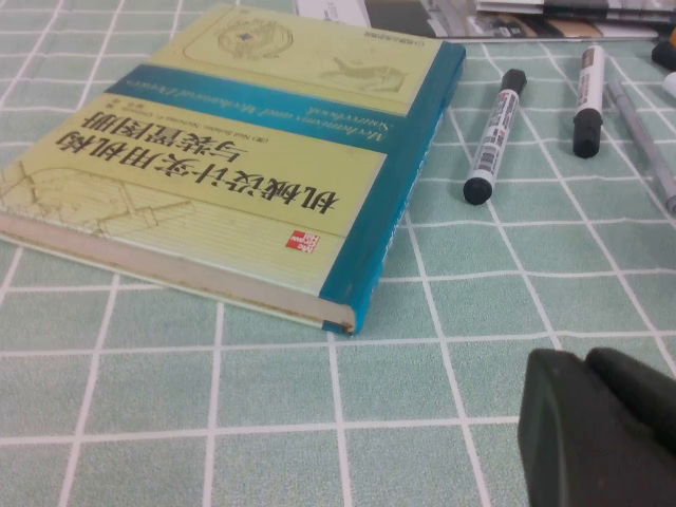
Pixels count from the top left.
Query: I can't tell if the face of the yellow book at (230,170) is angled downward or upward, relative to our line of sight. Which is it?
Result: Upward
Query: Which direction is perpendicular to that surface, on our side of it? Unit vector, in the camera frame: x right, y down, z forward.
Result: [0.05, -0.74, -0.68]
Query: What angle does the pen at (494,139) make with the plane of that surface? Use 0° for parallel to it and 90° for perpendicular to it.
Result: 2°
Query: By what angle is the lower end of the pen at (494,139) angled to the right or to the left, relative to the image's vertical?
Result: To the left by 18°
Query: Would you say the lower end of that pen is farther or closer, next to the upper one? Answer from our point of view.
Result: Closer
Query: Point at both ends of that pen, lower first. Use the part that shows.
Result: (472,204) and (518,69)
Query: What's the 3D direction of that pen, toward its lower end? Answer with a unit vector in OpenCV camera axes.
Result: [-0.33, 0.60, -0.73]
